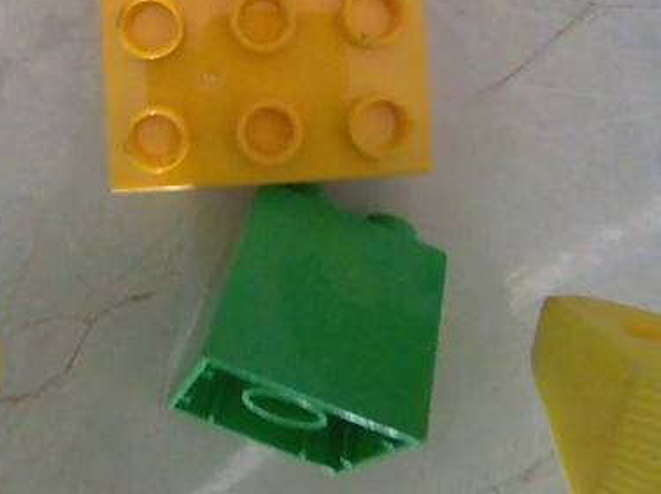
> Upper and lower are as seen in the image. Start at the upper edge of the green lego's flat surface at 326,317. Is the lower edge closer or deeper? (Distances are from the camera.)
closer
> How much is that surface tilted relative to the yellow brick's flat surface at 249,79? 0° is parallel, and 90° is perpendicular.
29°
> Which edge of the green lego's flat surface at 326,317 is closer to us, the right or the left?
the left edge
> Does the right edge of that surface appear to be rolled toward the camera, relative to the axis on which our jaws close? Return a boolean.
false
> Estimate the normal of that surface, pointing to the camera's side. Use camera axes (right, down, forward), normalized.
[0.29, -0.25, -0.92]
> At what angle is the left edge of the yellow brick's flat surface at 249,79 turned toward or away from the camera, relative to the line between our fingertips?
toward the camera by 2°
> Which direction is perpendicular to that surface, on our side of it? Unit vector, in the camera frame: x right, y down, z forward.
[0.13, 0.22, -0.97]
